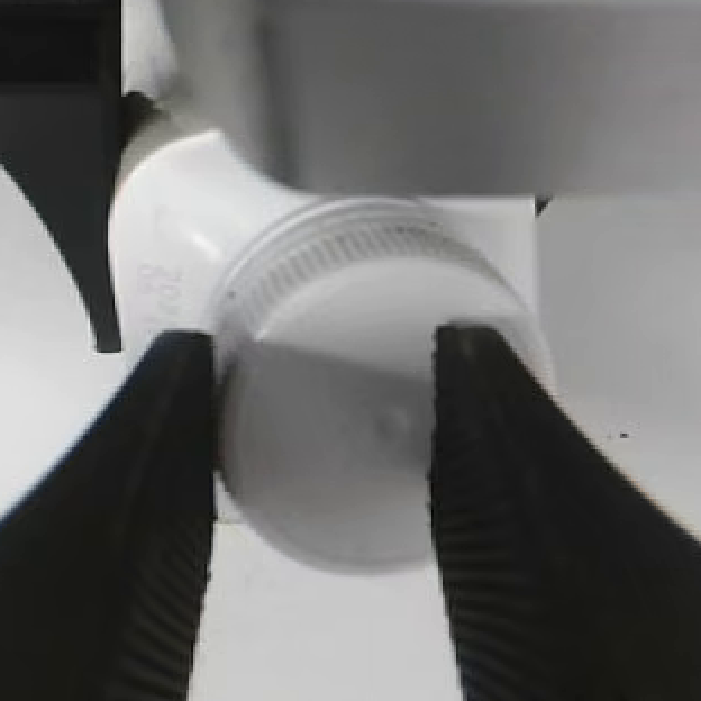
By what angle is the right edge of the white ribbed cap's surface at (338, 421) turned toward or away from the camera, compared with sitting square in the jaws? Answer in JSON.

{"direction": "away", "degrees": 5}

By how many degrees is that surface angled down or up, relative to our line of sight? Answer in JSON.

{"direction": "down", "degrees": 25}

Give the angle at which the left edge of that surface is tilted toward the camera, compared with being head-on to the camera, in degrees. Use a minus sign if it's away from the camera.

7

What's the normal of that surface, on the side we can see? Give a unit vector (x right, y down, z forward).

x=0.12, y=0.36, z=-0.92

